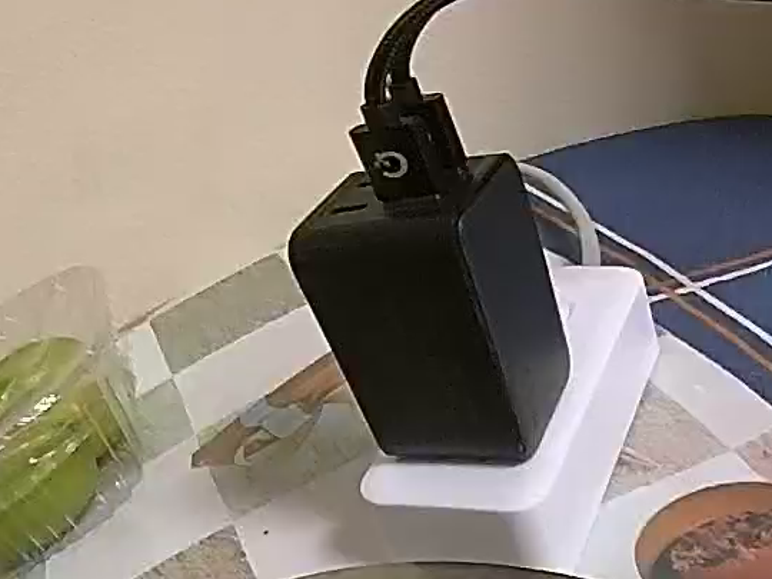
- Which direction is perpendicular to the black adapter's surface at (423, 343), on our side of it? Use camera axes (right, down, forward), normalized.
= (-0.32, 0.53, -0.78)
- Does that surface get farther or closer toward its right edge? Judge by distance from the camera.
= Closer.
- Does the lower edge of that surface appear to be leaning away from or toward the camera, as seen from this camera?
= Away.
